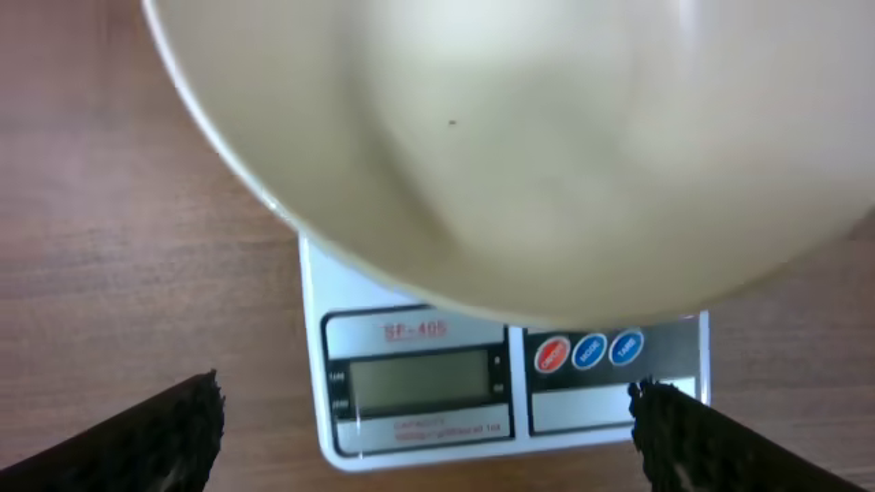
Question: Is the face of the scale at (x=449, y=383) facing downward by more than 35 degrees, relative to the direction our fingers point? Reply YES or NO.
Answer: NO

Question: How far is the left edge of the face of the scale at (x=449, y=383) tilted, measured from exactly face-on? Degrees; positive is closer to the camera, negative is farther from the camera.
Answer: 5

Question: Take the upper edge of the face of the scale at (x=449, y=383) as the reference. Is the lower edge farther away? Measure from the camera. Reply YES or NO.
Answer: YES

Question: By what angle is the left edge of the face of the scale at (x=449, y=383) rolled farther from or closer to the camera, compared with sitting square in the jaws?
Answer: closer by 4 degrees

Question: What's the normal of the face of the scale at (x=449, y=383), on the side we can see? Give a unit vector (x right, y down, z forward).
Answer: x=0.06, y=0.07, z=-1.00

